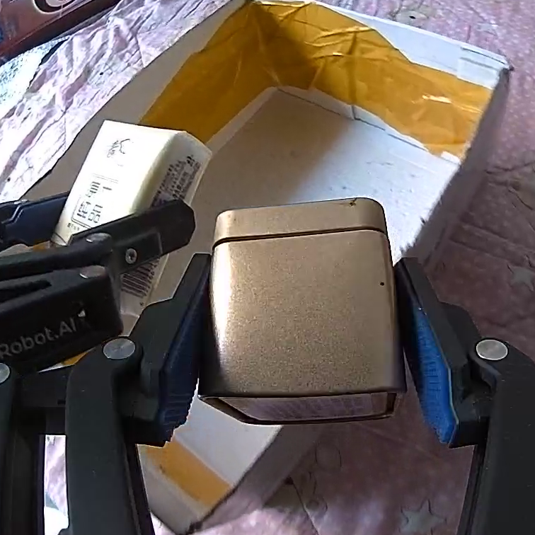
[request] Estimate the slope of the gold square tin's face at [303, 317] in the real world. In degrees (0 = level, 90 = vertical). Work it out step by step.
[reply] Normal (right, down, forward): x=-0.20, y=-0.37, z=-0.90
Up: x=-0.23, y=-0.40, z=-0.89
Result: 2 deg
